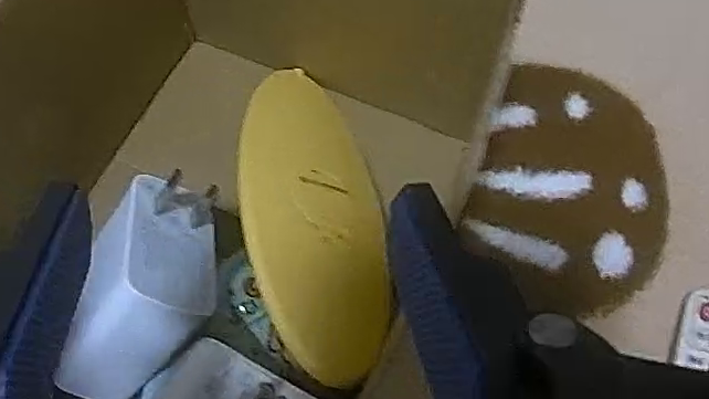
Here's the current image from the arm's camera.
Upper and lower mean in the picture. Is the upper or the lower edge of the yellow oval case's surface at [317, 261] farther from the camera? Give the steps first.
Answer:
Normal (right, down, forward): [0.44, -0.65, -0.62]
Result: upper
